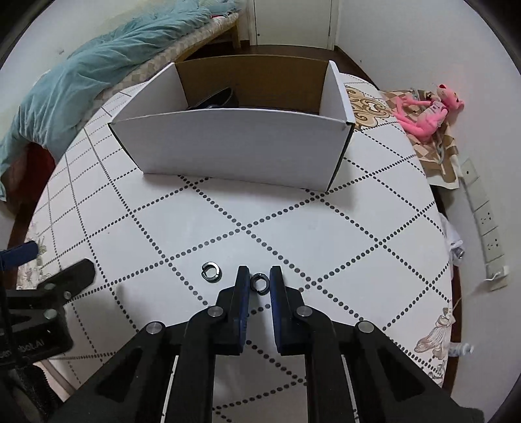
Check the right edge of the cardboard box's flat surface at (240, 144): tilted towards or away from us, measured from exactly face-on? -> Towards.
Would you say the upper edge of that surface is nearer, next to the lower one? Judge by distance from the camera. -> Yes.
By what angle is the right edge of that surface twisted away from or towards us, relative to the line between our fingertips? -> 10° towards.
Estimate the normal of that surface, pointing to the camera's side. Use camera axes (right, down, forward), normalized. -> [-0.17, 0.88, -0.45]
